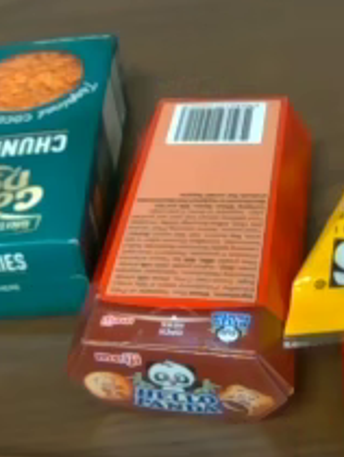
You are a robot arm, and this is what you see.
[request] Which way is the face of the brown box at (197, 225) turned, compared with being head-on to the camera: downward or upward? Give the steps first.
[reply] Normal (right, down, forward): x=-0.15, y=-0.70, z=-0.70
Result: Up
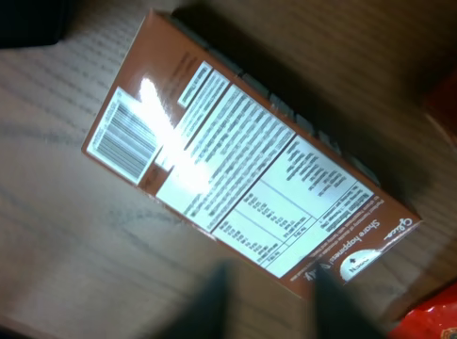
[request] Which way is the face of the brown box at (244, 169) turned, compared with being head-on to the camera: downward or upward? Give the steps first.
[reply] Normal (right, down, forward): x=-0.22, y=0.43, z=-0.88
Result: Down
